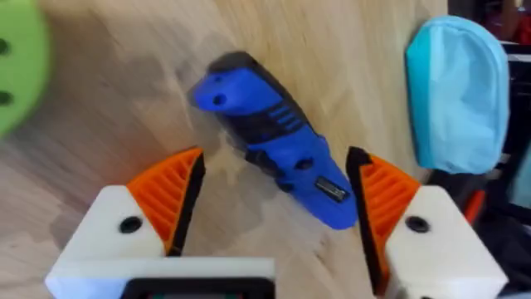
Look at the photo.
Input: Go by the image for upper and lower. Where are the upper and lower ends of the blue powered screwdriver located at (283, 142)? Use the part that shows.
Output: (217, 58) and (349, 228)
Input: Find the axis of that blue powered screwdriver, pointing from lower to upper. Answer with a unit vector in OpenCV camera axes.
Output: x=-0.51, y=-0.60, z=-0.61
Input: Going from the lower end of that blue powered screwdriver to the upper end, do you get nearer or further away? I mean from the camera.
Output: nearer
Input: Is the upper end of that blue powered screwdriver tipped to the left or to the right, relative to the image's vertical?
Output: to the left
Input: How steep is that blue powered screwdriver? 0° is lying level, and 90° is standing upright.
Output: 3°
